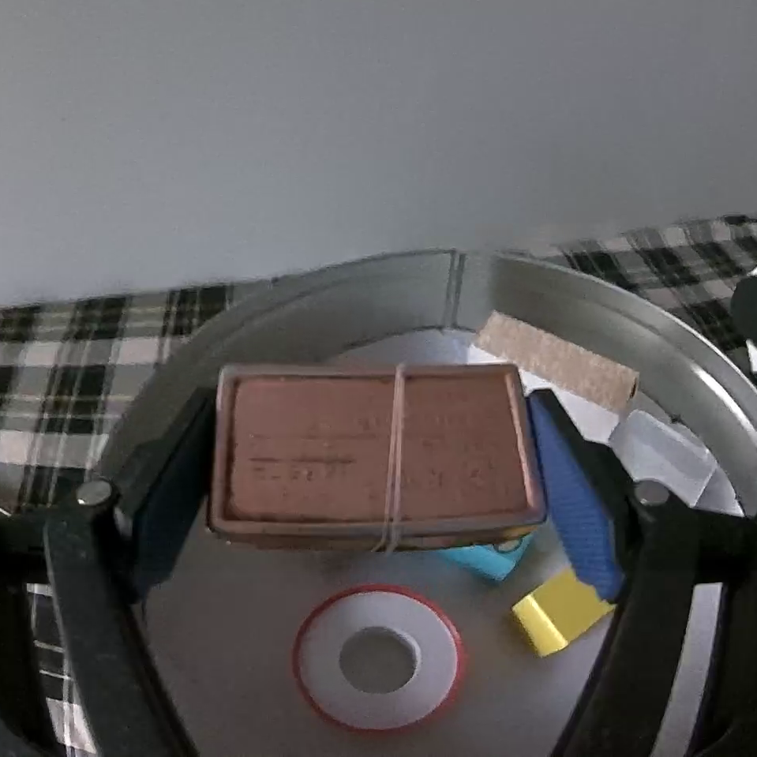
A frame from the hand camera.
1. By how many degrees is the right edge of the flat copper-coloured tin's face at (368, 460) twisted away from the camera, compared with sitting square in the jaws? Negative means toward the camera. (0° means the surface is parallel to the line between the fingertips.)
1
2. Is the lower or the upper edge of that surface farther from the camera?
Upper.
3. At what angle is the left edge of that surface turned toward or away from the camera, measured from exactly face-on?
Toward by 1 degree.
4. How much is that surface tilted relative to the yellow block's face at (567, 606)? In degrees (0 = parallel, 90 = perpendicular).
9 degrees.
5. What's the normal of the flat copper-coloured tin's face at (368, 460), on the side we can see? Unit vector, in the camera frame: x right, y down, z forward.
[0.04, -0.46, -0.89]
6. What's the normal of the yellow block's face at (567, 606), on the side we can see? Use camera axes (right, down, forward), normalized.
[0.03, -0.59, -0.81]
